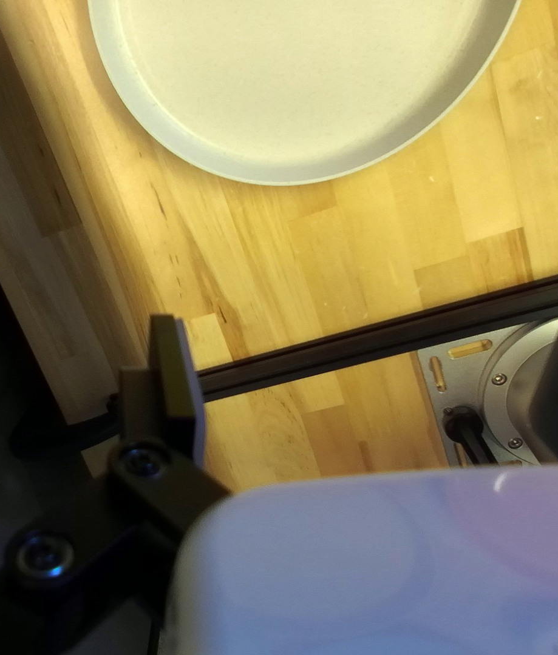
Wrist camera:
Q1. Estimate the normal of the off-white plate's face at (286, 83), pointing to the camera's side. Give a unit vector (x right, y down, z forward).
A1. (0.05, 0.39, -0.92)

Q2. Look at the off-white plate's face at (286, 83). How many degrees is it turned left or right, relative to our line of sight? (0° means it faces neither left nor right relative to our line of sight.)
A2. Right by 4°.

